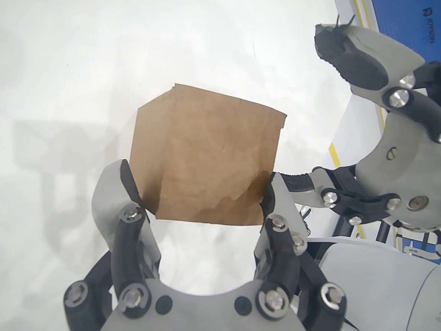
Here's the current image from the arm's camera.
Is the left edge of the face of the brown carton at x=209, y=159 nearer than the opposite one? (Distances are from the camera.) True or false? true
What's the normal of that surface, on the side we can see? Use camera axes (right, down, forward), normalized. x=0.37, y=0.05, z=-0.93
